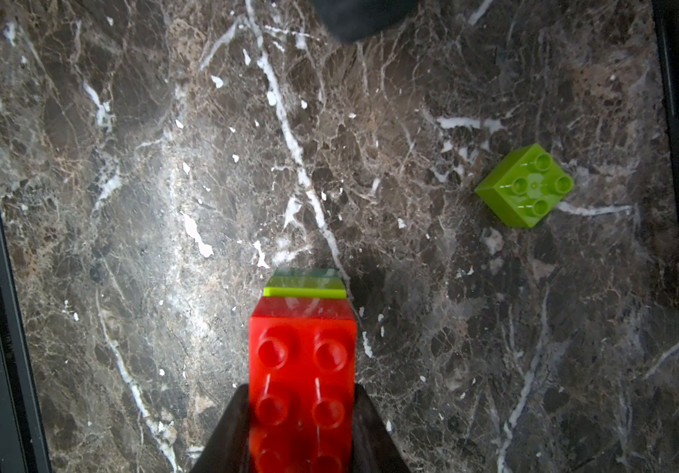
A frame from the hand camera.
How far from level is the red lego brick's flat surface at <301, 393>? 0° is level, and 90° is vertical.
8°

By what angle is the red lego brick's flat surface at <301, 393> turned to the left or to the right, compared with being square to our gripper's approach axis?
1° to the left

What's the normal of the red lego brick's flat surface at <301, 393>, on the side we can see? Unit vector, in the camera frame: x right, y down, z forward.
[0.14, -0.05, -0.99]

